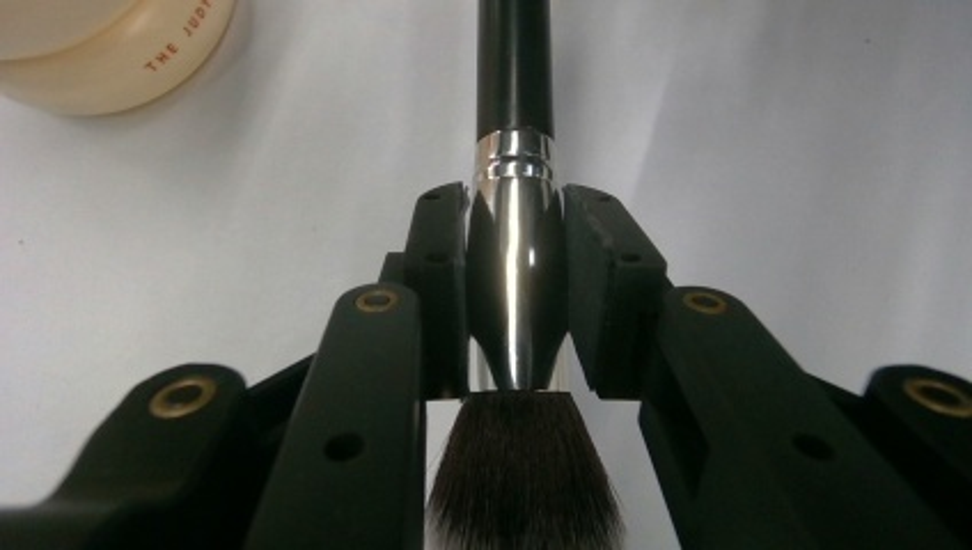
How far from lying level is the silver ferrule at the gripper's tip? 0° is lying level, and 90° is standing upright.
4 deg

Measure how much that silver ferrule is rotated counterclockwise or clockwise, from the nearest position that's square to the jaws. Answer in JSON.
{"direction": "counterclockwise", "degrees": 2}

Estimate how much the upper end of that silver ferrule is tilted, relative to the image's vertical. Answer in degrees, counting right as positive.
-2

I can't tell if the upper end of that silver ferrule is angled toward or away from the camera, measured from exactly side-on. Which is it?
Away

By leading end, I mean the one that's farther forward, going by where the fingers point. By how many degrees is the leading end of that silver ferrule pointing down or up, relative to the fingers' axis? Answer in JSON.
{"direction": "up", "degrees": 58}

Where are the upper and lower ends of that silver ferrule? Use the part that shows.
510,130 and 521,389

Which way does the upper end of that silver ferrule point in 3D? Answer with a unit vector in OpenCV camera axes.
(-0.02, -0.97, 0.25)

